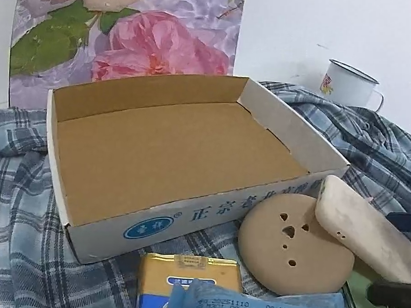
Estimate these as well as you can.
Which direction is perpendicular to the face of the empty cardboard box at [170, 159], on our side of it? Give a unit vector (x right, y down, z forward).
[0.22, -0.78, -0.59]
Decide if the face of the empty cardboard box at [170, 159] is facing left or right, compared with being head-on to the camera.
Right
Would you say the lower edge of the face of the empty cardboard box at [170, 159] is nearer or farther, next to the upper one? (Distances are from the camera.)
Nearer
